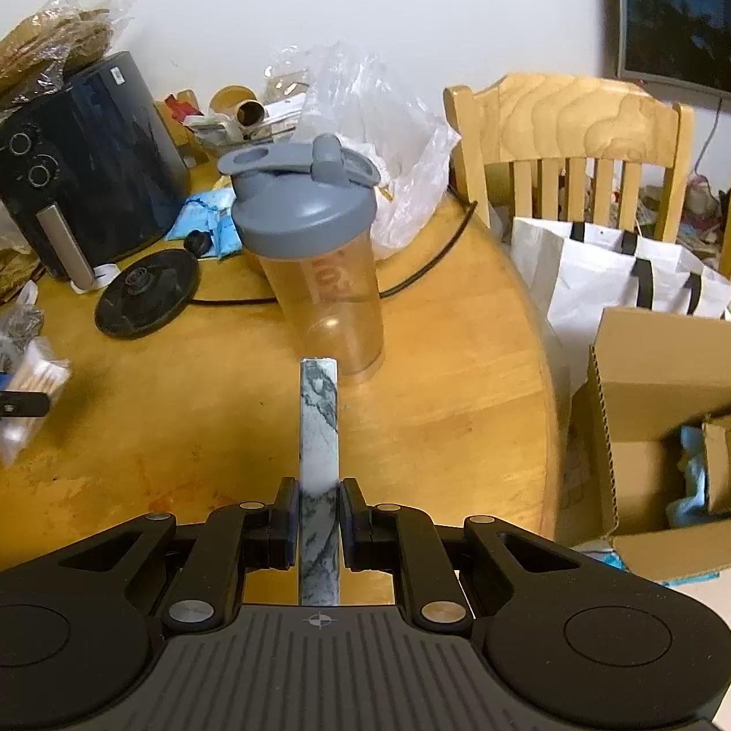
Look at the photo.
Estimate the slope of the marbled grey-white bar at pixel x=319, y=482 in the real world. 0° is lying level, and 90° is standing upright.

9°

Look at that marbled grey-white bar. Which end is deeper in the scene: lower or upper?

upper

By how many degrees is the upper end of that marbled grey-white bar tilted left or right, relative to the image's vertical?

left by 1°

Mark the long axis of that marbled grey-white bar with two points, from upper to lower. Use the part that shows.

x=317, y=358 and x=320, y=606

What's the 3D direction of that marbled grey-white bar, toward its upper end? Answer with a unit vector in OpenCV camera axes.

x=-0.06, y=-0.88, z=0.47

